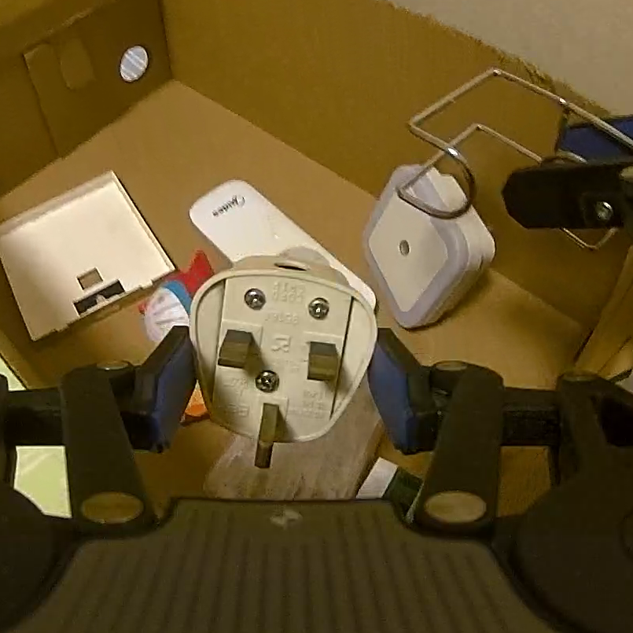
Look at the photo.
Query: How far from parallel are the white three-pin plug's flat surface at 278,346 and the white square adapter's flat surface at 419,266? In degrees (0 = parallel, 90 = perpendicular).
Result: 41°.
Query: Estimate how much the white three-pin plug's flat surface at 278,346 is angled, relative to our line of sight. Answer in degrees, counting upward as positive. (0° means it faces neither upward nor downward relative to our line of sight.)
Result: -7
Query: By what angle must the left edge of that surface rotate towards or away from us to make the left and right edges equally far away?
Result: Turn it towards us by 4°.
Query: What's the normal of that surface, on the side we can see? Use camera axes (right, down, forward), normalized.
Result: x=0.00, y=0.07, z=-1.00
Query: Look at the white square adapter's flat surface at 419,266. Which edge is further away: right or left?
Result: The left edge.
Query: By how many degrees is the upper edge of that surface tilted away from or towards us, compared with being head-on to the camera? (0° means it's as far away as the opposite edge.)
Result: Towards us by 25°.
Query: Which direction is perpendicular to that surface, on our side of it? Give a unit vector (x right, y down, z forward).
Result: x=-0.53, y=0.45, z=-0.72
